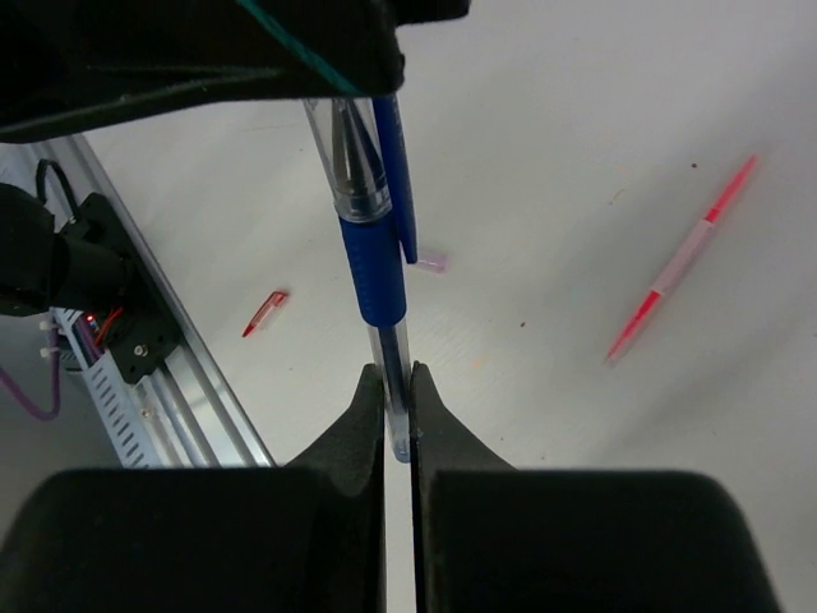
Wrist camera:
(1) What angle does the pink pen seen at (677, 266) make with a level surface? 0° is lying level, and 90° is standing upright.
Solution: 0°
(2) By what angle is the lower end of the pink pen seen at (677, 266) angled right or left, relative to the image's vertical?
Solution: 36° left
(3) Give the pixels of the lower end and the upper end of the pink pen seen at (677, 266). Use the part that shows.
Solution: (608, 362) and (757, 156)
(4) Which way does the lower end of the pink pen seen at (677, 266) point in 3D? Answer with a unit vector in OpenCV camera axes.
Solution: x=-0.55, y=0.83, z=0.10
